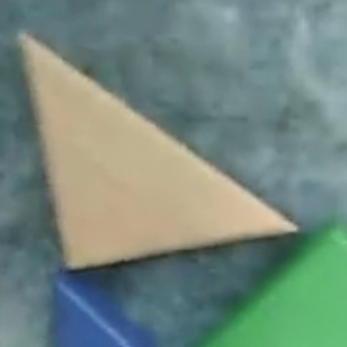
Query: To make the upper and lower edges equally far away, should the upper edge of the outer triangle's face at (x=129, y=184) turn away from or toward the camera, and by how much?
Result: Turn it 5° away from the camera.
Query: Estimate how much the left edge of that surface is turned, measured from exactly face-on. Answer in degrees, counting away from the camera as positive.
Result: 8
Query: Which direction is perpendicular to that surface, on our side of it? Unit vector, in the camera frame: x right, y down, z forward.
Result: [-0.09, 0.08, -0.99]
